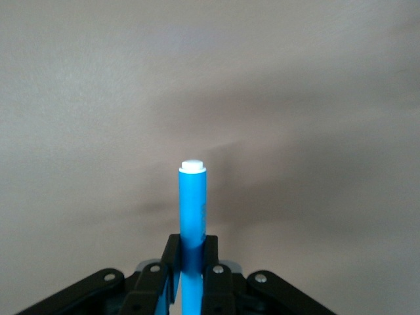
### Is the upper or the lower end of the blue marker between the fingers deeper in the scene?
the lower end

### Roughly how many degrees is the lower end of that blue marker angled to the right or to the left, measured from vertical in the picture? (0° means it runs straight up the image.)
0°

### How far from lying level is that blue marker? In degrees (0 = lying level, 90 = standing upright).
9°

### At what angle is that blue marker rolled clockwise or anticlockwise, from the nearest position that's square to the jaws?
clockwise by 2°

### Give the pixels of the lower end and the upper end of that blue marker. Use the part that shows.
(x=191, y=314) and (x=192, y=159)

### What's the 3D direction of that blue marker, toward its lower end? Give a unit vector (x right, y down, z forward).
[-0.01, 0.99, 0.10]

